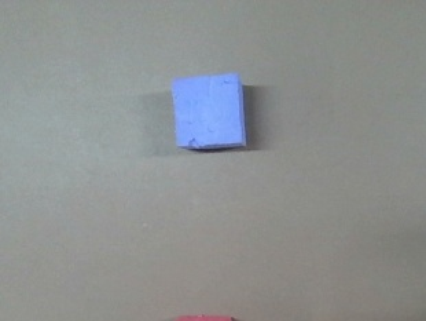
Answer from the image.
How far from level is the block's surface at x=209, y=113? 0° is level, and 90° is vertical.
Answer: 1 degree
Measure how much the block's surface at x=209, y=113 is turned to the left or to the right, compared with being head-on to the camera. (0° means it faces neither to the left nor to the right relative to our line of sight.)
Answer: 7 degrees left
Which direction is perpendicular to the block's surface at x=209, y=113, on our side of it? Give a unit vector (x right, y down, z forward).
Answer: [-0.11, -0.01, -0.99]
